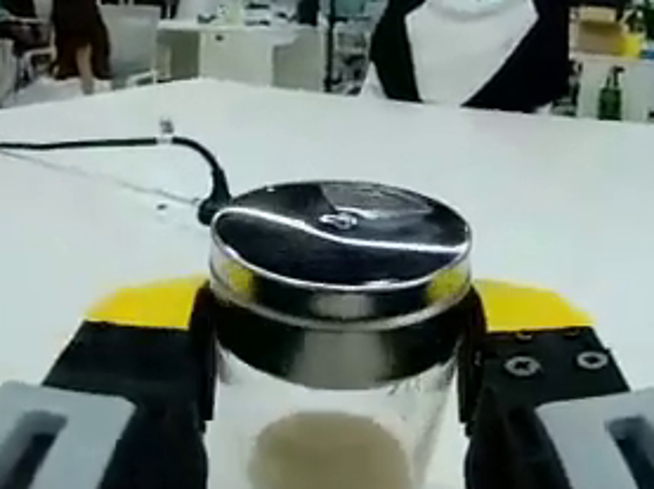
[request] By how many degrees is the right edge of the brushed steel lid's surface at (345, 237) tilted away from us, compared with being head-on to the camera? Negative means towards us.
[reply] 5
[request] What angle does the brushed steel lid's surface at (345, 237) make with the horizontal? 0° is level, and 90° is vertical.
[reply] 5 deg
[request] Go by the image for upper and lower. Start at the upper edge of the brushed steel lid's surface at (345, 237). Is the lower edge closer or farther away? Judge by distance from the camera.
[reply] closer
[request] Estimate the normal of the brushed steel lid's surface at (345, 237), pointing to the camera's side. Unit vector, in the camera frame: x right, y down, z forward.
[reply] [0.03, -0.85, -0.53]
